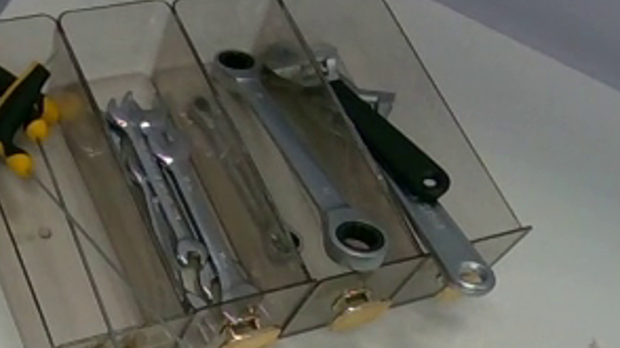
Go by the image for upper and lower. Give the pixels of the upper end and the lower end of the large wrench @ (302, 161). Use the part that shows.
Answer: (225, 48) and (374, 269)
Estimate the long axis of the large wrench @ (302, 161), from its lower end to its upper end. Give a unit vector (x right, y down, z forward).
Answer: [-0.39, -0.54, 0.75]
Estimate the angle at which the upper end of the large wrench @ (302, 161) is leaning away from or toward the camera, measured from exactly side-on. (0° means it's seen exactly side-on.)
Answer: away by 51 degrees
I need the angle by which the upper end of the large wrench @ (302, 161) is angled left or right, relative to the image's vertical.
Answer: left by 34 degrees
